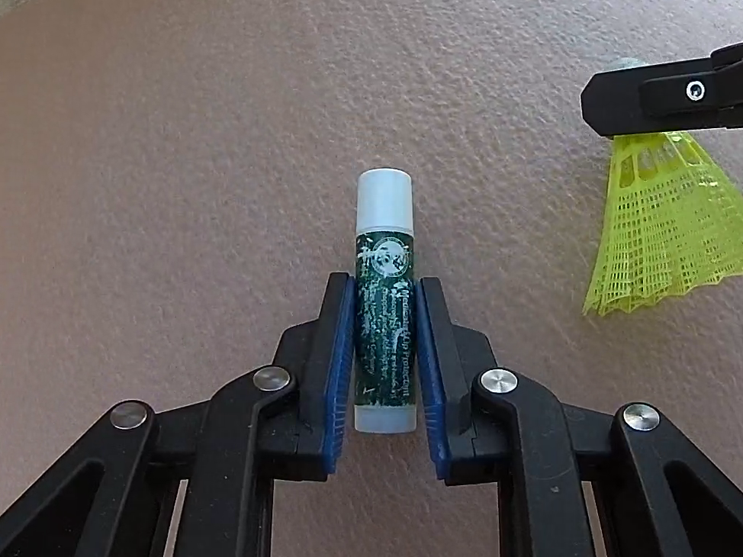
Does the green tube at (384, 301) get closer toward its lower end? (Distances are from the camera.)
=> Yes.
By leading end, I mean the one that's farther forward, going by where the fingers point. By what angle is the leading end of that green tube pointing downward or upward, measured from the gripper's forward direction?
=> 45° up.
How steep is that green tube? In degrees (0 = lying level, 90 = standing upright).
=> 3°.
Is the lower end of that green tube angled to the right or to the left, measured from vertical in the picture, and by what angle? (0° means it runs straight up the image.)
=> 0°.
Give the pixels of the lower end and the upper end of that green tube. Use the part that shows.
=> (384, 433) and (385, 168)
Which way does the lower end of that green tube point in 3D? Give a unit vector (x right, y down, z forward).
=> (-0.01, 0.96, -0.27)
